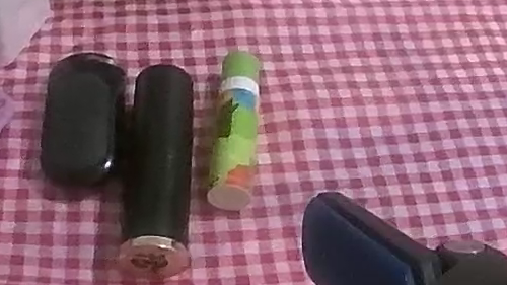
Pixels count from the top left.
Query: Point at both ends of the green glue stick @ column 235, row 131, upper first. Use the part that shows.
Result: column 243, row 50 and column 227, row 211
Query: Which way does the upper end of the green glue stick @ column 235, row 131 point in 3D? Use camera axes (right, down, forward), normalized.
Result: (0.06, -0.79, 0.61)
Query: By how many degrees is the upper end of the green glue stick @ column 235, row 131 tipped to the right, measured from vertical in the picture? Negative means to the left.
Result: 6
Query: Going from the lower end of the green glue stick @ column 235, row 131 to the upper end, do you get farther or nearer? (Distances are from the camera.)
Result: Farther
